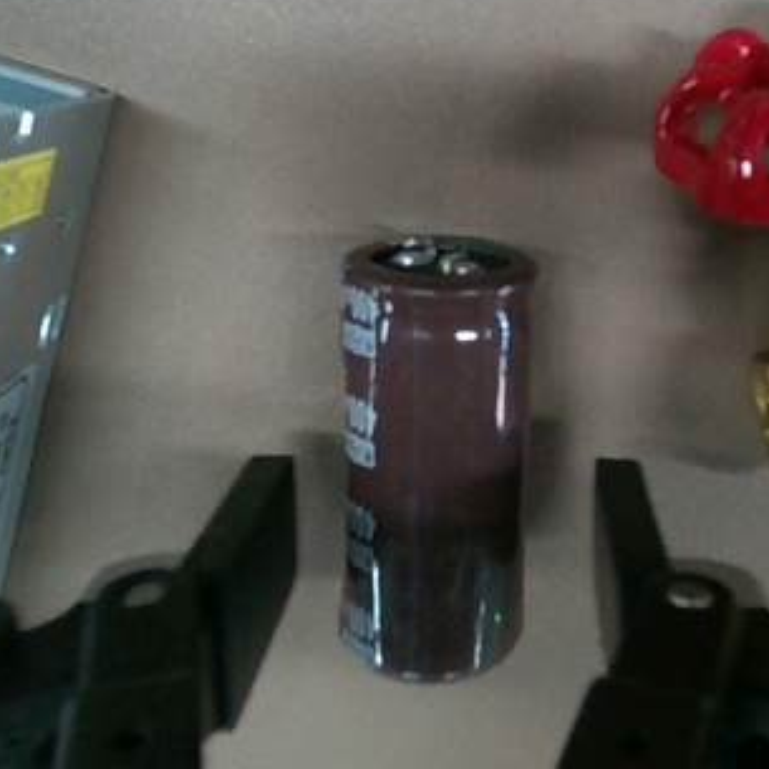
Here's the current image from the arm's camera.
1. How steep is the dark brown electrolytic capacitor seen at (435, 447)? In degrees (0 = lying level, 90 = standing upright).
1 degree.
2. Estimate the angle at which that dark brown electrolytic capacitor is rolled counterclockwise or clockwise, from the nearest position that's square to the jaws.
Clockwise by 4 degrees.
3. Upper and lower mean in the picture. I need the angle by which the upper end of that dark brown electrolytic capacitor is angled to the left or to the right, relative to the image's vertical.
To the right by 2 degrees.
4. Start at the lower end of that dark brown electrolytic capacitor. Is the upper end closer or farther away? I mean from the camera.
Closer.
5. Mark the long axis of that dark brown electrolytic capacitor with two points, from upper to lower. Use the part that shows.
(441, 239) and (428, 679)
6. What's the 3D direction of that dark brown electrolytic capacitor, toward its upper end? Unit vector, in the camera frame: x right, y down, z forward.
x=0.01, y=-0.93, z=-0.38
